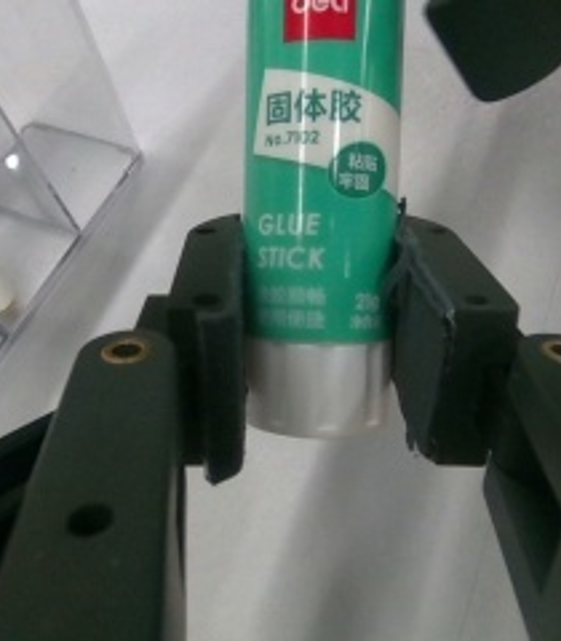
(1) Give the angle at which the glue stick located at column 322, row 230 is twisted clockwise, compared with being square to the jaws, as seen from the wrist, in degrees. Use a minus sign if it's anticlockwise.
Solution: 1
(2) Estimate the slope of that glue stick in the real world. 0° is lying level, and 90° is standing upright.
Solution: 34°.
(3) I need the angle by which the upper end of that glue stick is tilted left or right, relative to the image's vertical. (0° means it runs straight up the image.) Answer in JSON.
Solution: {"direction": "right", "degrees": 1}
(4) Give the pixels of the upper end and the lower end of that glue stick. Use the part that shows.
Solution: column 327, row 0 and column 318, row 436
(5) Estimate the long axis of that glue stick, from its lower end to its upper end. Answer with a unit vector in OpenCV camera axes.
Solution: x=0.02, y=-1.00, z=-0.08
